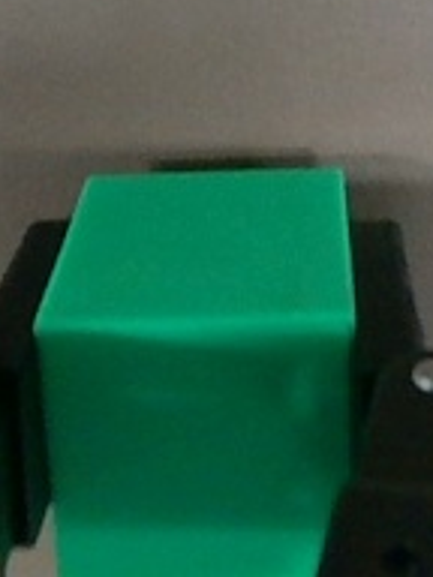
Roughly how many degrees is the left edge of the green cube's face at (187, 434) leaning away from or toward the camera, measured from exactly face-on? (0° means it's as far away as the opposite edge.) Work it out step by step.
Normal (right, down, forward): x=-0.06, y=0.51, z=-0.86
Result: Away by 6 degrees
